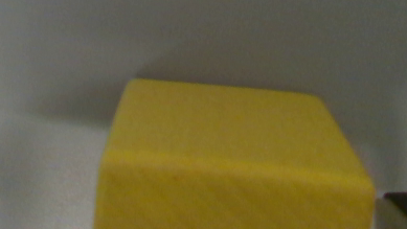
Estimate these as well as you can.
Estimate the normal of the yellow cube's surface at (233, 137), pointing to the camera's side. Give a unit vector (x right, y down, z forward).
[0.10, -0.93, -0.35]
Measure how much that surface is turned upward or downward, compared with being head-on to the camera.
up by 68°
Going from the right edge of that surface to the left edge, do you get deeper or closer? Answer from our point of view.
closer
